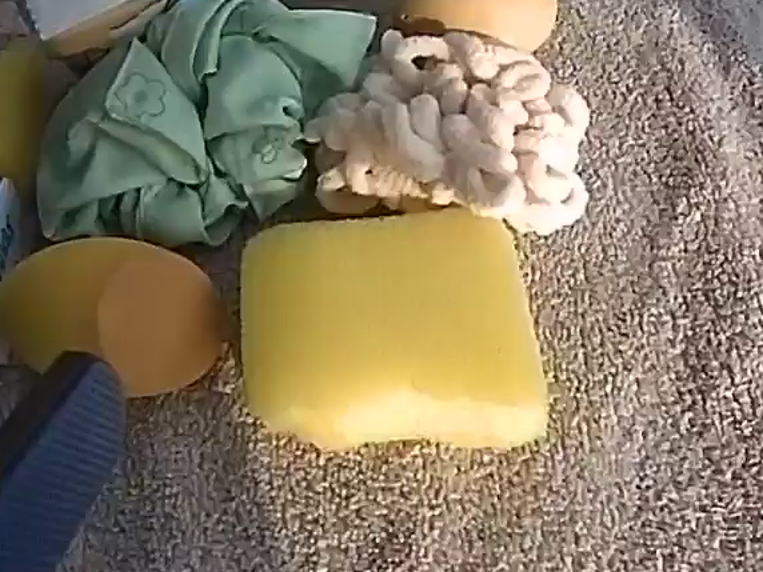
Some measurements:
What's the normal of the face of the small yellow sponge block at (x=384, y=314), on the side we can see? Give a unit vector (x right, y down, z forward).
[-0.07, -0.55, -0.83]
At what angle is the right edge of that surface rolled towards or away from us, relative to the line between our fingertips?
0 degrees
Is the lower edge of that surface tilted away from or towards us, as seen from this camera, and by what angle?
31 degrees towards us
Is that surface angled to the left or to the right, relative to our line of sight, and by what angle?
5 degrees to the left
